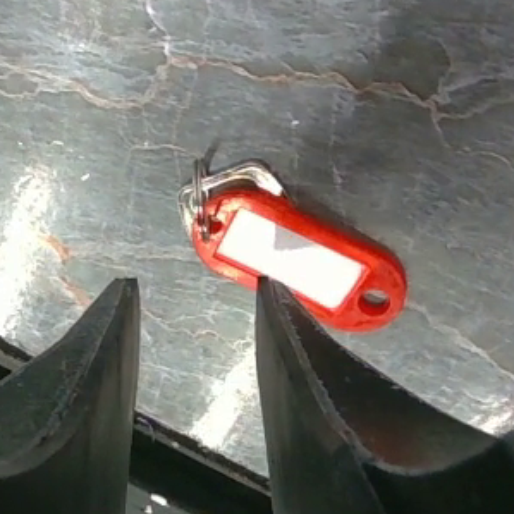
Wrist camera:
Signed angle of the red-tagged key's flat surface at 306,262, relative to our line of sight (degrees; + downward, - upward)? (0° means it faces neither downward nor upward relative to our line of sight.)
33

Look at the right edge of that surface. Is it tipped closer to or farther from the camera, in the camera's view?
Closer.

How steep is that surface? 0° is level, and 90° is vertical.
2°.

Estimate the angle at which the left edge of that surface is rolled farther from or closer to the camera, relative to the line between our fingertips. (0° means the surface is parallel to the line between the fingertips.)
Farther by 15°.

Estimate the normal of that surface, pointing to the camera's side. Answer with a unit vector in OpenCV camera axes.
[-0.20, 0.53, -0.83]

